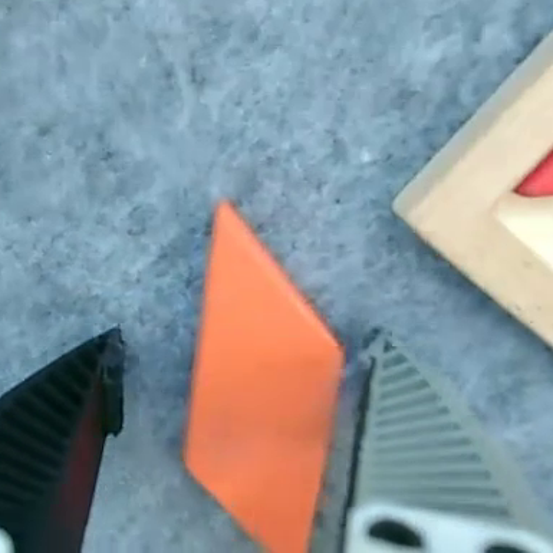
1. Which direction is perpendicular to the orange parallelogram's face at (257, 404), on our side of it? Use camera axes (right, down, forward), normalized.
[0.10, 0.45, -0.89]
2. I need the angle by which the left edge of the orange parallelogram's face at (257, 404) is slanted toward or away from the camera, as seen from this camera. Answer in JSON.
{"direction": "toward", "degrees": 4}
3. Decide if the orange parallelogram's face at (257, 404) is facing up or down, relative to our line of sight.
down
